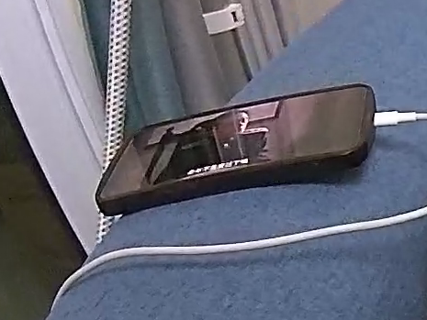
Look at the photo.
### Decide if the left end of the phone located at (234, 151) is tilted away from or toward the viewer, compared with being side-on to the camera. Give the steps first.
Ends: left (93, 189); right (378, 122)
Axis, right to left (right, down, forward): x=-0.93, y=0.18, z=0.31
Result: away from the viewer

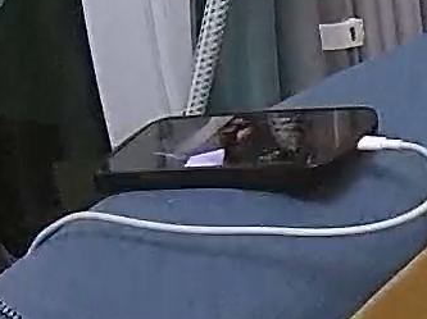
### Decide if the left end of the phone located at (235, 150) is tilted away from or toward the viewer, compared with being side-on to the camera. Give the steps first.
Ends: left (96, 165); right (376, 140)
Axis, right to left (right, down, forward): x=-0.88, y=0.04, z=0.48
Result: away from the viewer

